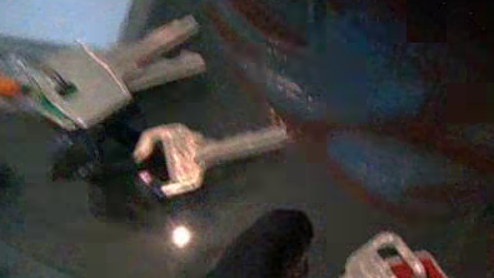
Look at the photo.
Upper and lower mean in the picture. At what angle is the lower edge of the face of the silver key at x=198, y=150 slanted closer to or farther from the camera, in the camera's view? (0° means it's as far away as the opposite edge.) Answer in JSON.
{"direction": "closer", "degrees": 21}
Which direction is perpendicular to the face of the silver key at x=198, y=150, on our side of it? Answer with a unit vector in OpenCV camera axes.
[-0.01, -0.38, -0.92]
